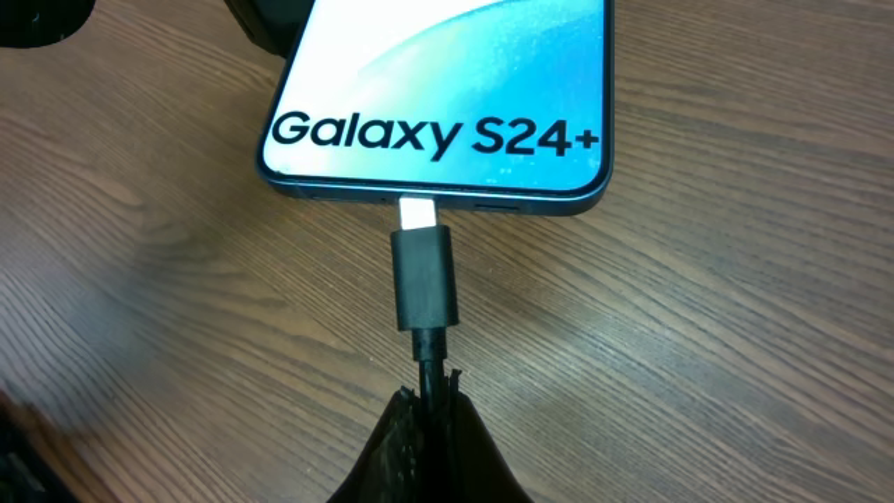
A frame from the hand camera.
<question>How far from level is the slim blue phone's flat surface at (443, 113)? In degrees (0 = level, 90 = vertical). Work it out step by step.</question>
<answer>Normal (right, down, forward): [-0.10, -0.32, -0.94]
Up: [-0.23, -0.29, -0.93]
Result: 8°</answer>
